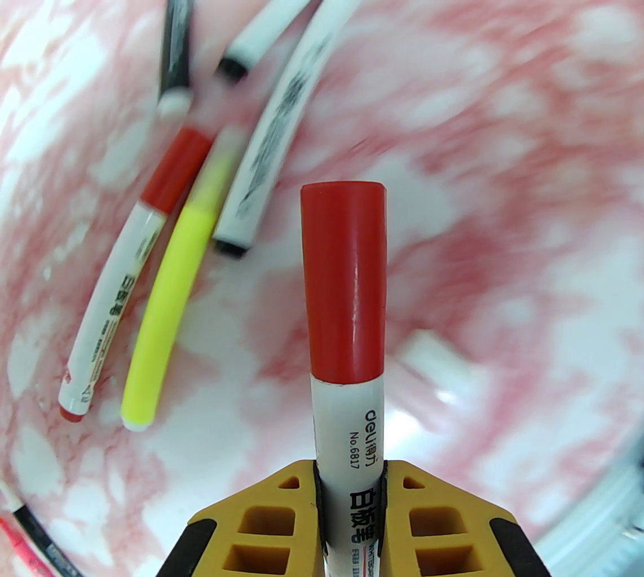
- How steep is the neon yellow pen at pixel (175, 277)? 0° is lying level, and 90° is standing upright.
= 1 degree
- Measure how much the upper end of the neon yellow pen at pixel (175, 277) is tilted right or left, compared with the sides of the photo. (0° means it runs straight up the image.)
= 19 degrees right
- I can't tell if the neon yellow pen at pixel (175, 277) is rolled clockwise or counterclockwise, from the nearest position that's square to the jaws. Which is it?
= clockwise
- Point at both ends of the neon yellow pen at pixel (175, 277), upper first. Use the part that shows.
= (238, 128) and (134, 431)
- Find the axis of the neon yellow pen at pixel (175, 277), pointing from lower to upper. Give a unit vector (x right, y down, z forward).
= x=0.35, y=-0.94, z=0.01
